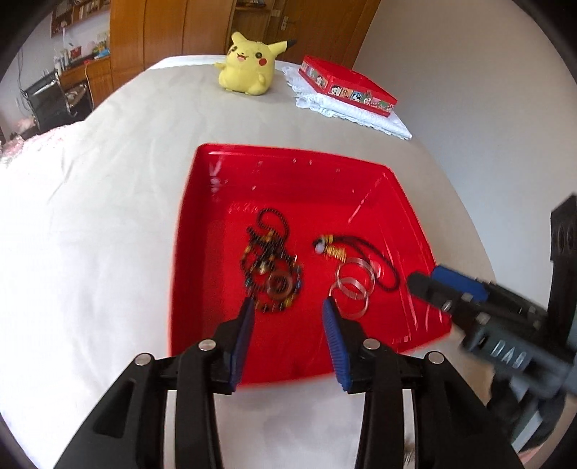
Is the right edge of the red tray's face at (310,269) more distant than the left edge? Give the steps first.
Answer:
Normal (right, down, forward): (0.23, -0.53, -0.82)
Result: yes
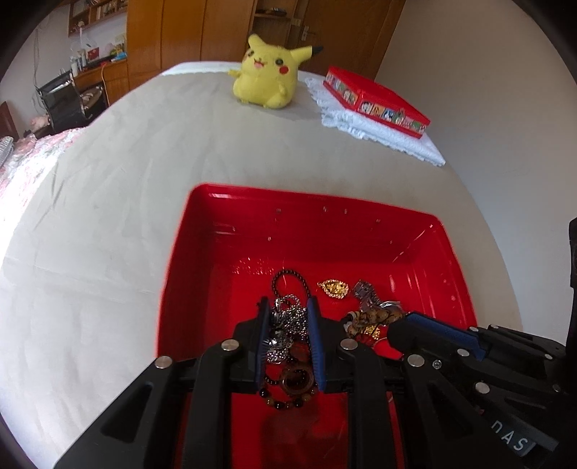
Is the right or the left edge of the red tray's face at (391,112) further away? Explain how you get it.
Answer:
Normal (right, down, forward): (0.20, 0.78, -0.59)
Result: right
